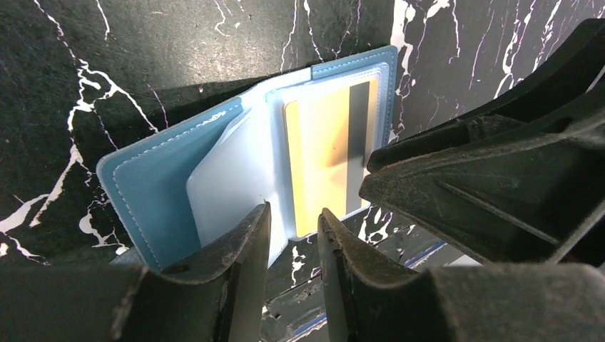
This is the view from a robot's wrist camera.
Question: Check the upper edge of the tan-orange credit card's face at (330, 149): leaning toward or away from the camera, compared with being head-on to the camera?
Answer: Toward the camera

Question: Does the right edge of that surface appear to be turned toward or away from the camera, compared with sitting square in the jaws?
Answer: Away from the camera

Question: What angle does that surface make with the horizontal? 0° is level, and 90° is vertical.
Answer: 2 degrees

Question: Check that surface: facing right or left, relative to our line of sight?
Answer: Right

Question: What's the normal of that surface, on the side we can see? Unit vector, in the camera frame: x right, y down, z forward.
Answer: (0.53, 0.46, -0.71)

